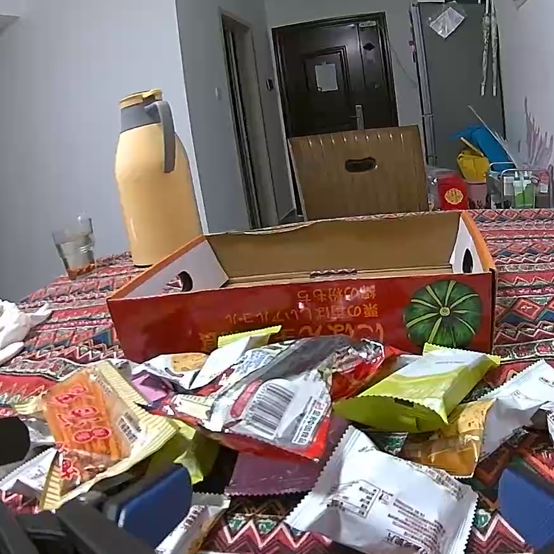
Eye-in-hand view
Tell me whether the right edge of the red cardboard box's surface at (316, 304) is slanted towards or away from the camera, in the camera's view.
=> towards the camera
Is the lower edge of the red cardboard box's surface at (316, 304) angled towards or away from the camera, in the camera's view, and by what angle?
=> 24 degrees away from the camera
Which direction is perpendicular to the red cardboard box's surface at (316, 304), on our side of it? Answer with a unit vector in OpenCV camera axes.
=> x=-0.26, y=0.35, z=-0.90
